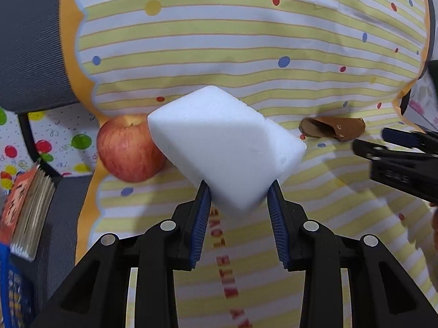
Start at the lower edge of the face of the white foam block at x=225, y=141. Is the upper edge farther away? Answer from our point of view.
yes
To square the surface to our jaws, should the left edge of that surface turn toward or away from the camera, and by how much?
turn it 4° away from the camera
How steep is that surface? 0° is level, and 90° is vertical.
16°
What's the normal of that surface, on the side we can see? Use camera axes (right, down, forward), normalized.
[0.01, -0.46, -0.89]
